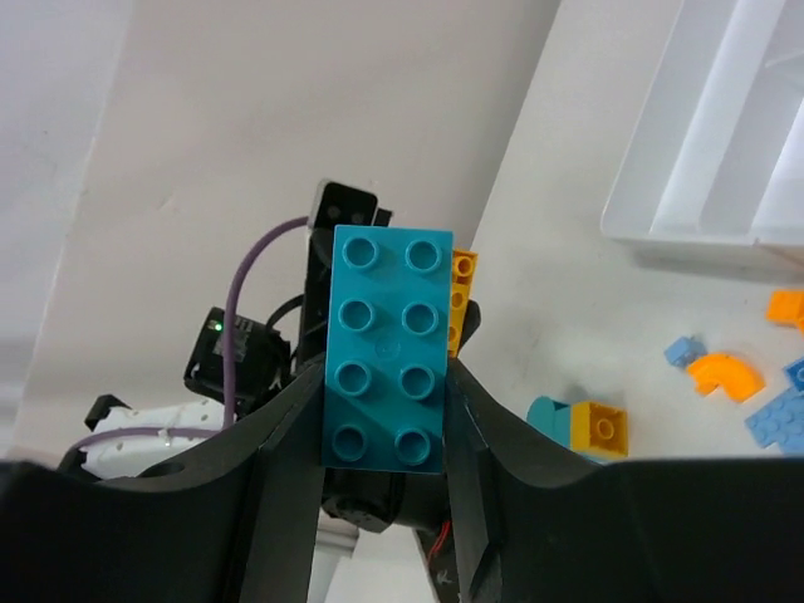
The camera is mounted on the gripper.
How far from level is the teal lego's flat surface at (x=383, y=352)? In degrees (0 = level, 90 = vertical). 76°
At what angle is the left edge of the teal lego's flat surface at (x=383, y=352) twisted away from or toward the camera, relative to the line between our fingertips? toward by 1°
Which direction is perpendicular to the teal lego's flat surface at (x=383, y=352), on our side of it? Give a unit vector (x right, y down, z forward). (0.01, -0.12, -0.99)
